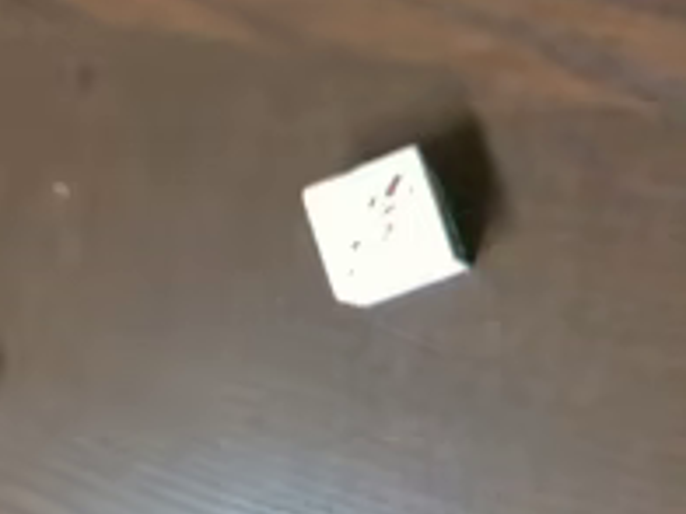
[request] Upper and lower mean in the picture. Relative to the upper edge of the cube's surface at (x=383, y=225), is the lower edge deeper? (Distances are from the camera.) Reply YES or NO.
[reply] NO
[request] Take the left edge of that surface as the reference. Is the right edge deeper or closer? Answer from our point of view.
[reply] Closer.
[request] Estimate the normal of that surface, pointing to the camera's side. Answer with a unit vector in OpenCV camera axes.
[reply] (-0.26, -0.11, -0.96)
